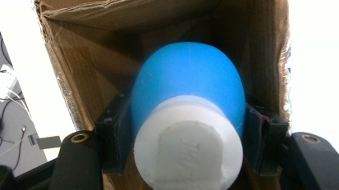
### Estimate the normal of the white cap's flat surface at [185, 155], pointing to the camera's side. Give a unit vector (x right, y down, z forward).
x=-0.07, y=0.18, z=-0.98

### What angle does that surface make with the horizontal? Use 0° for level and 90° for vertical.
6°

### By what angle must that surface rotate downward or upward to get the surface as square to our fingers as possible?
Turn it 8° down

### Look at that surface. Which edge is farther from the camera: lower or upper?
Lower

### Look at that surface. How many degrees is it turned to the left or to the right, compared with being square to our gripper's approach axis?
5° left

